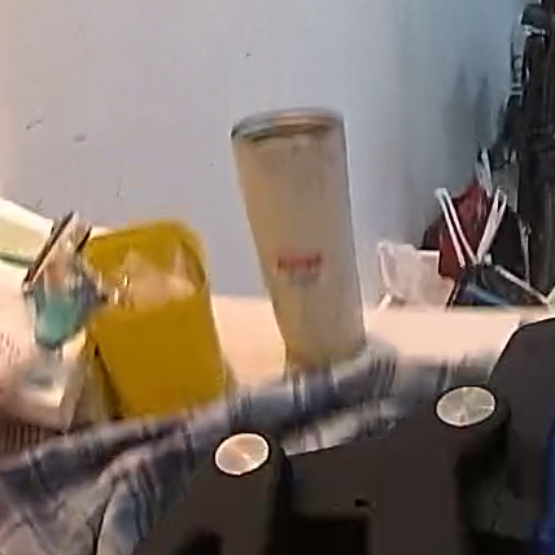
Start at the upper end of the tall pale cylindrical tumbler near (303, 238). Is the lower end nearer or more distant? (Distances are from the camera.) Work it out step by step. Ends: lower (329, 364); upper (285, 111)
Axis, upper to lower (right, down, forward): (0.16, 0.89, 0.43)
Result: more distant
